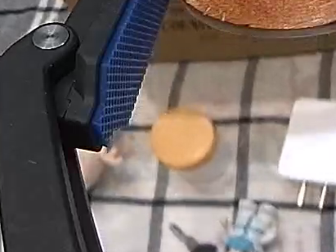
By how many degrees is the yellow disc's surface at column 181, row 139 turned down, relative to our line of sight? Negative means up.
-19
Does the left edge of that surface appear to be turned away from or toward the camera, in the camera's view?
away
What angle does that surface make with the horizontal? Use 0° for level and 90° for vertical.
2°
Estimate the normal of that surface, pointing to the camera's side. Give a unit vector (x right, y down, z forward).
(-0.35, -0.33, -0.88)
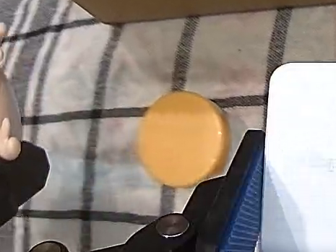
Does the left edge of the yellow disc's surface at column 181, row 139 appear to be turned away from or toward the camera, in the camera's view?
away
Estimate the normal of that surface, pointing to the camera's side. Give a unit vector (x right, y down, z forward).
(-0.49, -0.16, -0.86)
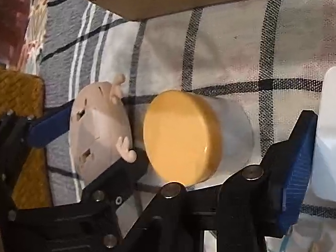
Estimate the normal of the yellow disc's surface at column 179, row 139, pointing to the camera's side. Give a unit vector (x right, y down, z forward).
(-0.69, 0.04, -0.72)
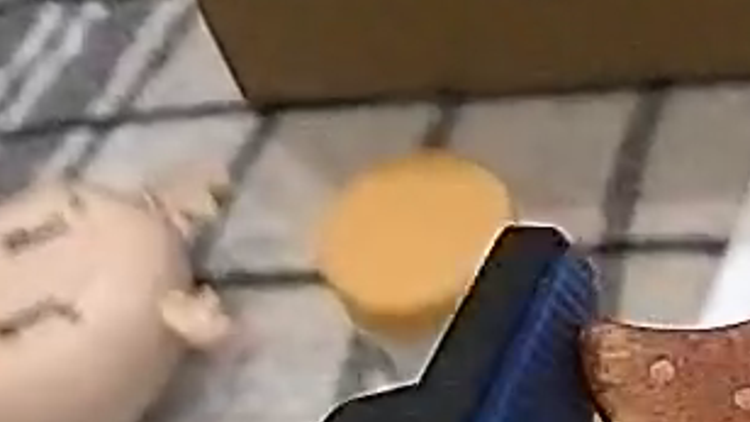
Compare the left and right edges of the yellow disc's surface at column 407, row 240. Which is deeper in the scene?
left
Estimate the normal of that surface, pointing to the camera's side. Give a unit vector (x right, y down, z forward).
(-0.33, -0.64, -0.70)
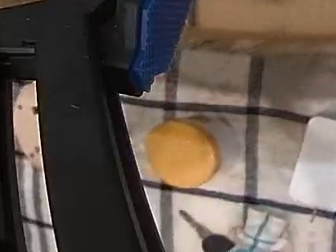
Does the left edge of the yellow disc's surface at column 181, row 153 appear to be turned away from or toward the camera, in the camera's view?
away
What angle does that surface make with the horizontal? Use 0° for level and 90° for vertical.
1°
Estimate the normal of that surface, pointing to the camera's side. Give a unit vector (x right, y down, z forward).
(-0.45, 0.17, -0.88)
